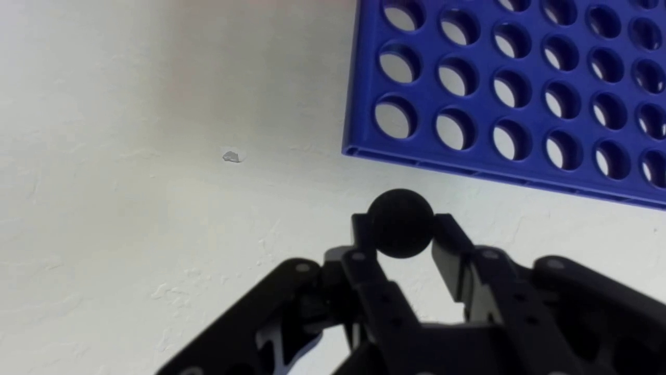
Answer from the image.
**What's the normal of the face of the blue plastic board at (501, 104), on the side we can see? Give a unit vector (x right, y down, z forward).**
[0.22, -0.21, -0.95]

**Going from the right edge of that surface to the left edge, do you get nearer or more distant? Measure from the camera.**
nearer

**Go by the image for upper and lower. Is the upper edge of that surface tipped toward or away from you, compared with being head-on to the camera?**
away

